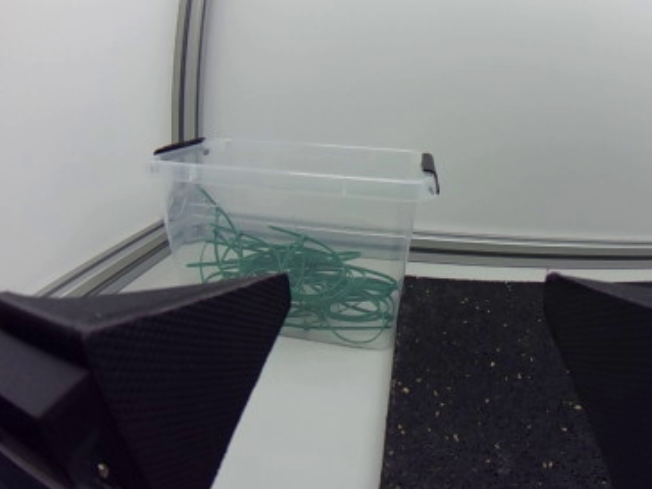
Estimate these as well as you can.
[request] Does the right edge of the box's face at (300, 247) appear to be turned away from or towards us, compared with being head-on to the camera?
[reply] towards
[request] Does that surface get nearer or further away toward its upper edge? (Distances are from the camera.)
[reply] nearer
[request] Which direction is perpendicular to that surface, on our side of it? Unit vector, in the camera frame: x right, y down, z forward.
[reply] x=-0.25, y=0.46, z=-0.86
